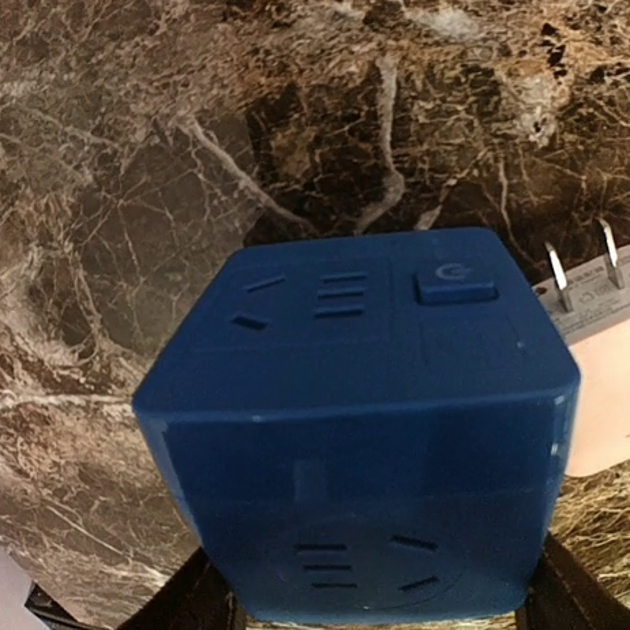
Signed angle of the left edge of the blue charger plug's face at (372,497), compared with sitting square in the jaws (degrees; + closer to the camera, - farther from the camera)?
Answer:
-2
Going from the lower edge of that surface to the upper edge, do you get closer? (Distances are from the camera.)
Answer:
Yes.
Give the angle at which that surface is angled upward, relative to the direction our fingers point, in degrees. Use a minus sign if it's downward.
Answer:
-2
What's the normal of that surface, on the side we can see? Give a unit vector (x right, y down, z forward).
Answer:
(-0.14, 0.45, -0.88)
